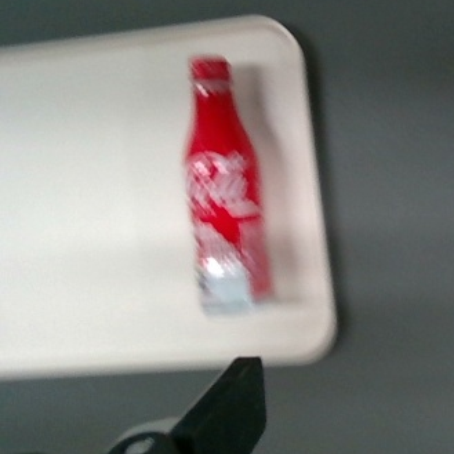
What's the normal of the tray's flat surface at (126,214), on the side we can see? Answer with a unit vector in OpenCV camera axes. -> (-0.49, 0.11, -0.86)
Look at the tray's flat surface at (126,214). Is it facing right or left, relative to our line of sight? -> Left
